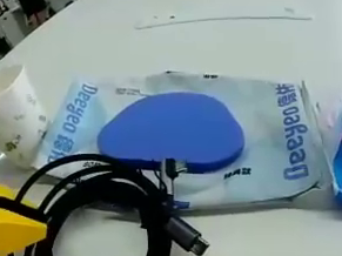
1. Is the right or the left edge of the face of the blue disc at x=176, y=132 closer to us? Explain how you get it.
Normal (right, down, forward): [-0.20, -0.67, -0.71]
Result: right
